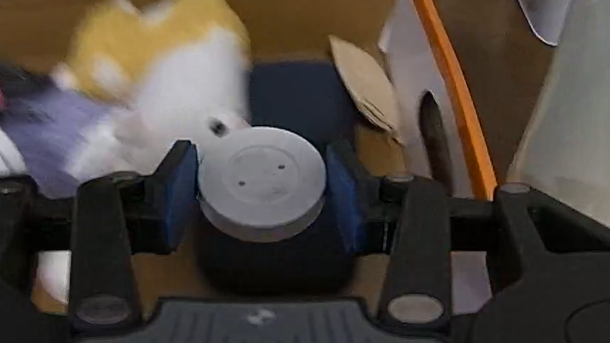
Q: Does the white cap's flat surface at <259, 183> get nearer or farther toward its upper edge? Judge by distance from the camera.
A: farther
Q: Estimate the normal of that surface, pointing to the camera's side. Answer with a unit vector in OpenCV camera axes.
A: (0.01, -0.60, -0.80)
